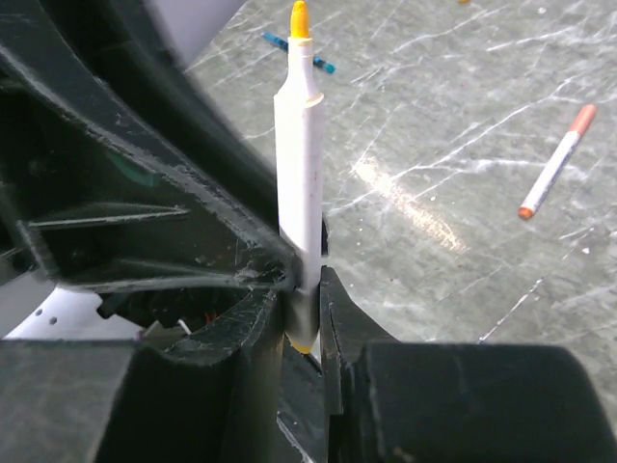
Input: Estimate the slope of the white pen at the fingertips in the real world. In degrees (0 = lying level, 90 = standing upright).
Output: 43 deg
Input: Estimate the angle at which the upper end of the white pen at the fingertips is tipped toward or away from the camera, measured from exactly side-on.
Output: 32 deg toward
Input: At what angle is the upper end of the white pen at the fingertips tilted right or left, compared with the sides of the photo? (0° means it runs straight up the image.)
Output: 3 deg left
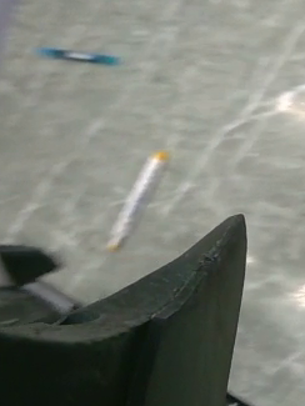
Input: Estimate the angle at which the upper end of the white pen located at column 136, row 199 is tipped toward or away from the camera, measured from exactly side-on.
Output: 17 deg toward
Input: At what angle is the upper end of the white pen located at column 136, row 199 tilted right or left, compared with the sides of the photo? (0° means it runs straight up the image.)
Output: 27 deg right
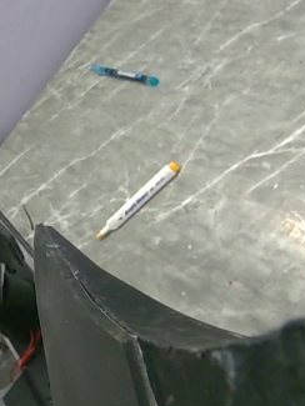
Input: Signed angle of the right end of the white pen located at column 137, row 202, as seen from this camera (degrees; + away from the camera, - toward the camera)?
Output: -7
